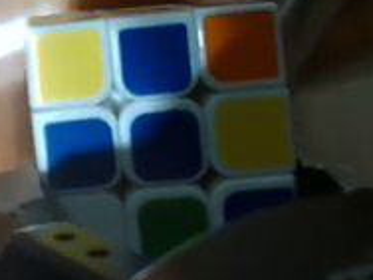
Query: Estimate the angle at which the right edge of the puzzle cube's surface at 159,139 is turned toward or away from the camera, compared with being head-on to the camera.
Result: away by 6 degrees
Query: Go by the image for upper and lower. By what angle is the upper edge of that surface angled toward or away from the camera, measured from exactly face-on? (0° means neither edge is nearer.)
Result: toward by 3 degrees
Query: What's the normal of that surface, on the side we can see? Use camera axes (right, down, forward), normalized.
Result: x=0.14, y=0.05, z=-0.99
